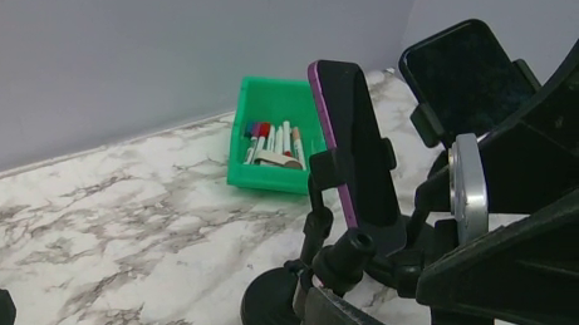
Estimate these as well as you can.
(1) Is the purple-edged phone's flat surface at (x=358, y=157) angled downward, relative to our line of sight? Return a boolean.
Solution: False
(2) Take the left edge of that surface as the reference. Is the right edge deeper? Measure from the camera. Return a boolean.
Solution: True
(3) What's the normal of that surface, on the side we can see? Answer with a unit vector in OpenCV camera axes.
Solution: x=0.79, y=-0.26, z=-0.55
